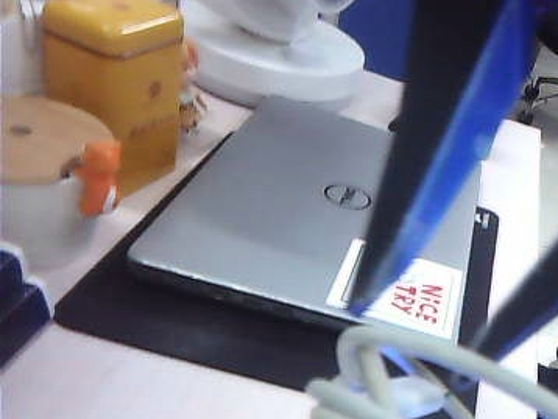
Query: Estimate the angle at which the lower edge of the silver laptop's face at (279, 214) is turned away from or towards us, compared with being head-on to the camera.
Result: towards by 57°
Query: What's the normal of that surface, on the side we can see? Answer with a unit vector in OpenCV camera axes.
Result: [0.15, -0.83, -0.53]
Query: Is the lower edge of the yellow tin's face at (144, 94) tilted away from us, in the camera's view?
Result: yep
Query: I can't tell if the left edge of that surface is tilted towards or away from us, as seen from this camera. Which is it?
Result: towards
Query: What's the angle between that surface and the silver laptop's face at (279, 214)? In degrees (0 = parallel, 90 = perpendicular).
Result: 89°
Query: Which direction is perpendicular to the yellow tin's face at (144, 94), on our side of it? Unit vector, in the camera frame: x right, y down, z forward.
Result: [0.84, 0.38, -0.39]
